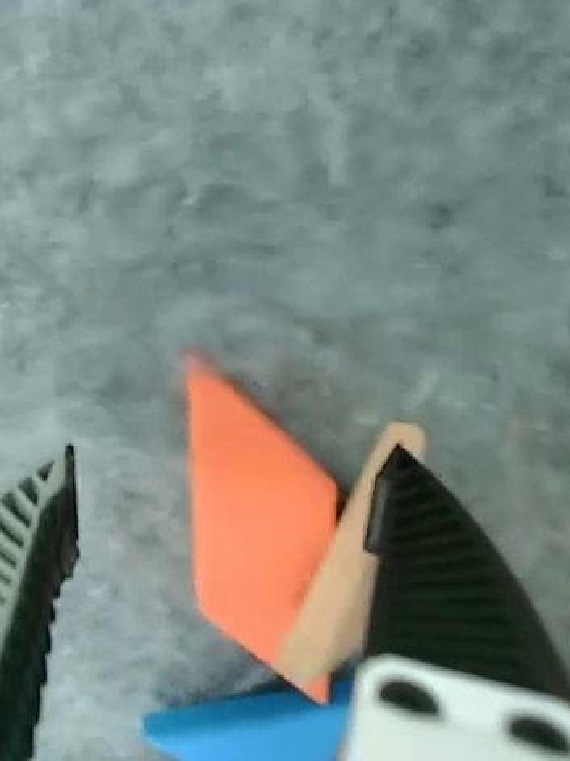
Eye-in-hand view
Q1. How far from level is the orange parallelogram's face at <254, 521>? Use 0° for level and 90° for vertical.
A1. 8°

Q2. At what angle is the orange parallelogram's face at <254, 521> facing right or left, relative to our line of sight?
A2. Right by 8°

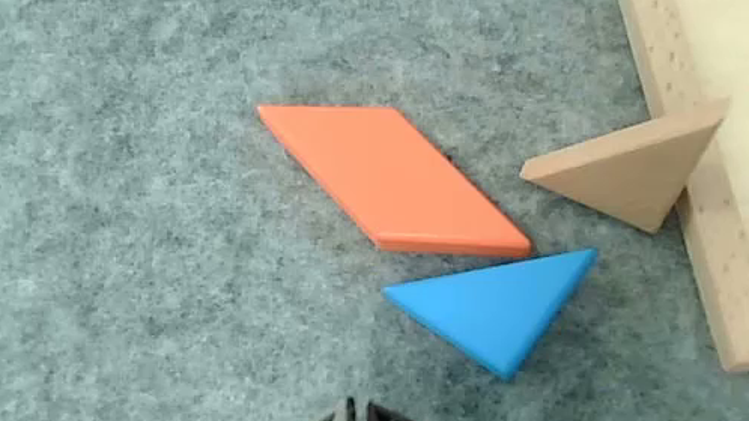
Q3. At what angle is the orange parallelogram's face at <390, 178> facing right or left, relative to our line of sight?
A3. Left by 7°

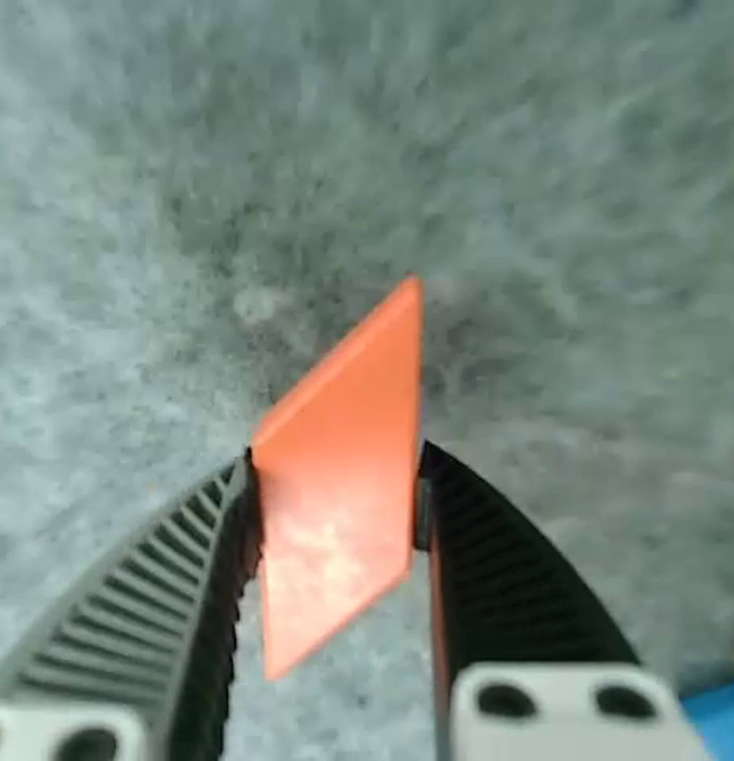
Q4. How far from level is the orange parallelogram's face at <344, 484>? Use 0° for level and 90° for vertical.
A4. 12°

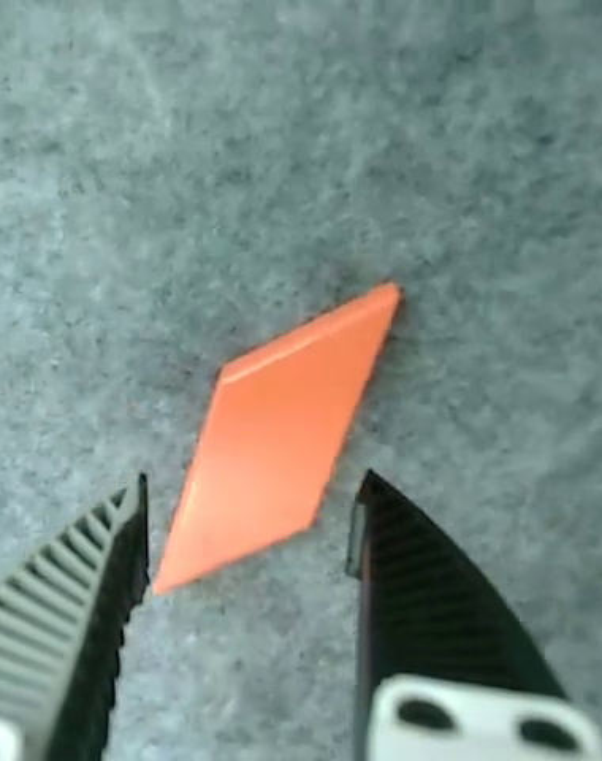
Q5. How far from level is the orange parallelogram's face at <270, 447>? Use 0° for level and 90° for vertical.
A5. 1°

